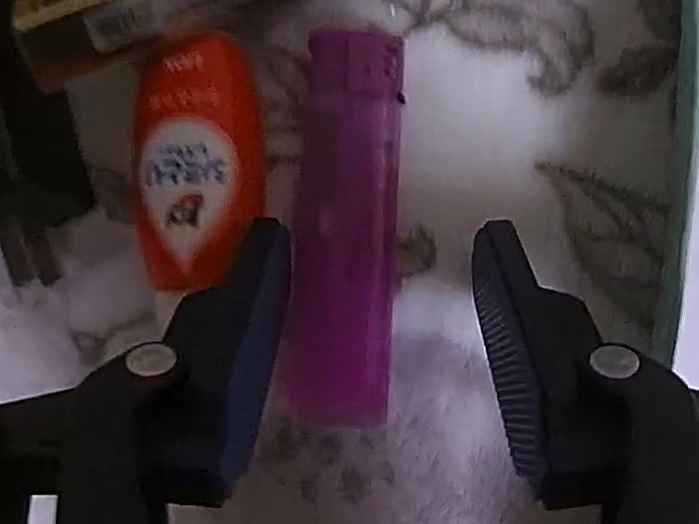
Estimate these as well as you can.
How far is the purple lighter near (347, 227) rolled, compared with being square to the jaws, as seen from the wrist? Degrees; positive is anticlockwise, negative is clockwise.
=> -3
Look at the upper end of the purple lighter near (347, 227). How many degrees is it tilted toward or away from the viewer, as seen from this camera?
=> 4 deg away
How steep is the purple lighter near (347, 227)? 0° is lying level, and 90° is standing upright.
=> 0 deg
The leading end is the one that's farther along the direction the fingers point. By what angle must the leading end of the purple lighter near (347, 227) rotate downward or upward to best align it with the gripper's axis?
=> turn it 57 deg down
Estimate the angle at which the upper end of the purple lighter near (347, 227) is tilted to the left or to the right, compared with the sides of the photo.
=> 3 deg right
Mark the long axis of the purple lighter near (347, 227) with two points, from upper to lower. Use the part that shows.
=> (359, 29) and (336, 425)
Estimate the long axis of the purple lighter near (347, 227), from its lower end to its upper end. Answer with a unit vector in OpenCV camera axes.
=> (0.06, -1.00, 0.02)
